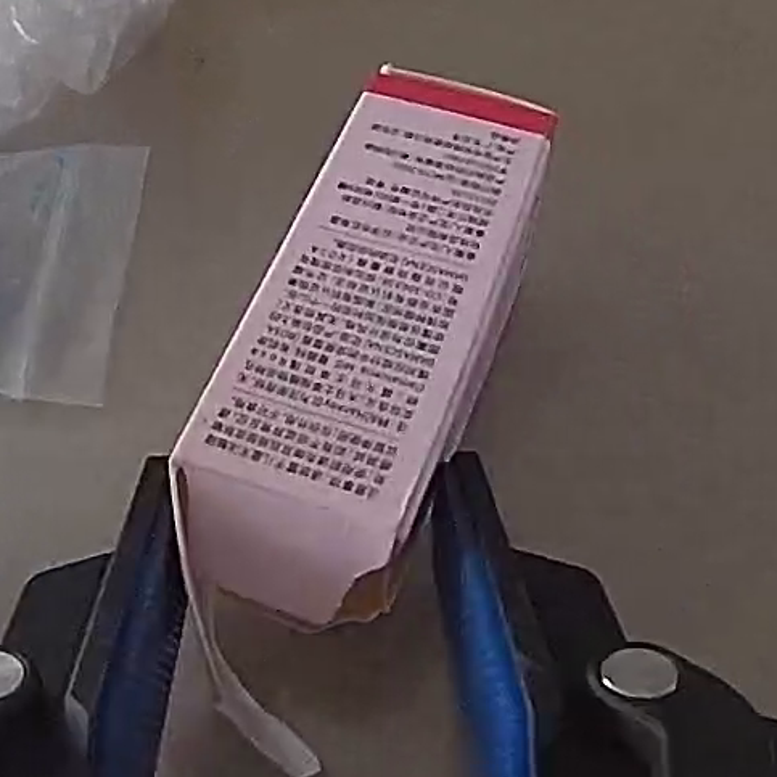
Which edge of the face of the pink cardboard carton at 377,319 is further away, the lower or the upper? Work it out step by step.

Normal (right, down, forward): [-0.03, -0.51, -0.86]
Result: upper

